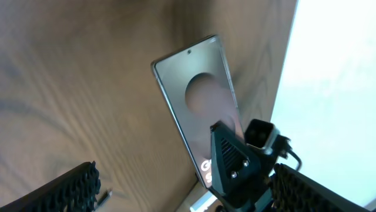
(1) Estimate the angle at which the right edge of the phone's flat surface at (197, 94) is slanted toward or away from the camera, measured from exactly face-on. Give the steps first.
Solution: Normal (right, down, forward): (0.55, 0.18, -0.81)
Result: 37 deg away.
